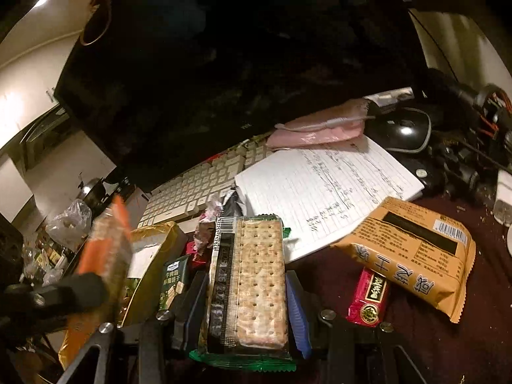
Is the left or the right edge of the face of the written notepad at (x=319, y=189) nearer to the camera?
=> the right edge
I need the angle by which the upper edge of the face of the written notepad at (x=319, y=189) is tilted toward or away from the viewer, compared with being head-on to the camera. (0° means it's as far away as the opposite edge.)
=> away from the viewer by 39°
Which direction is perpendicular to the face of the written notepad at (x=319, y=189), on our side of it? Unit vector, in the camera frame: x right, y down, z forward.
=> (-0.50, -0.59, -0.64)
